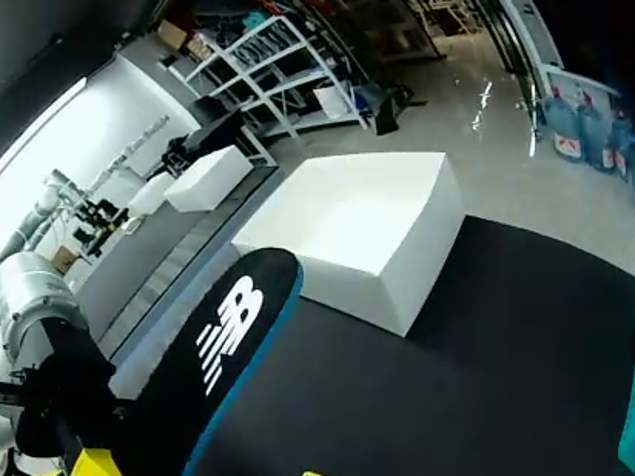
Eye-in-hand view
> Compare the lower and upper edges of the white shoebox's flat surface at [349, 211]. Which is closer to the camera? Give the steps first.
Normal (right, down, forward): x=-0.45, y=-0.72, z=-0.53
Result: the lower edge
